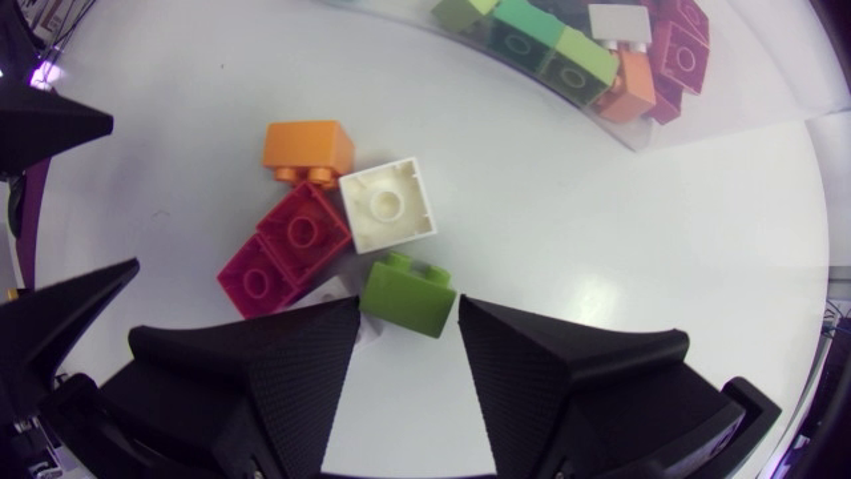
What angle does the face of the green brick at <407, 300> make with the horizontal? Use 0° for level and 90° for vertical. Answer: 4°
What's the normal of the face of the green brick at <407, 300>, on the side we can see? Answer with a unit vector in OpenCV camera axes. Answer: (-0.04, 0.04, -1.00)
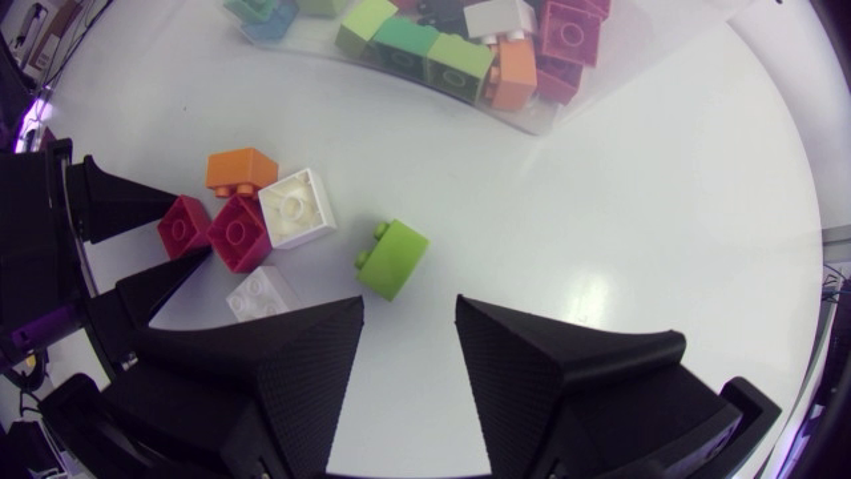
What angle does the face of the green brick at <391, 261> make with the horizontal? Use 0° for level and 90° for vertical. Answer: 1°
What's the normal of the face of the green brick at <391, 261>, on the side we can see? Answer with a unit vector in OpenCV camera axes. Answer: (0.02, -0.06, -1.00)
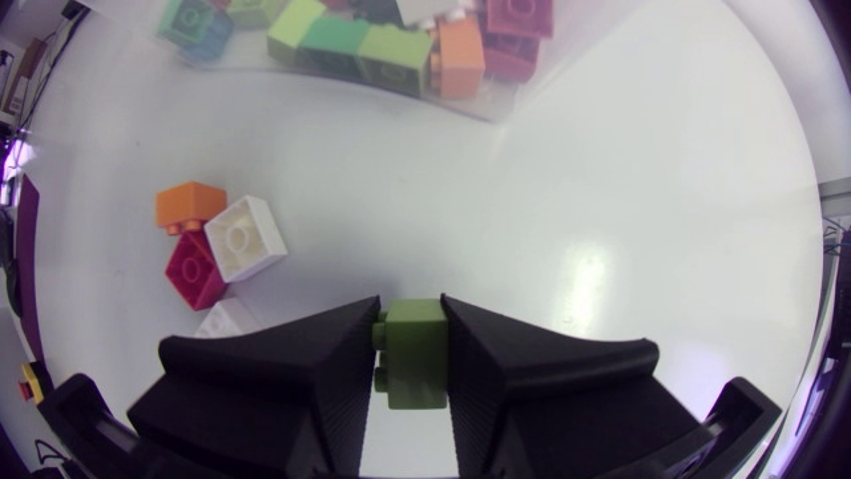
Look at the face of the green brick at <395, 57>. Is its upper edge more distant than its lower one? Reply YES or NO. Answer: NO
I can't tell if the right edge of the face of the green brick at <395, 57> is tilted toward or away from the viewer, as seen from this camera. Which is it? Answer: Toward
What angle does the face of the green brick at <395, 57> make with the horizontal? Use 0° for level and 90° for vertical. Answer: 85°
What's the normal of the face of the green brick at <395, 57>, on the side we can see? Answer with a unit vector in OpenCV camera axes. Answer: (-0.30, 0.95, 0.05)
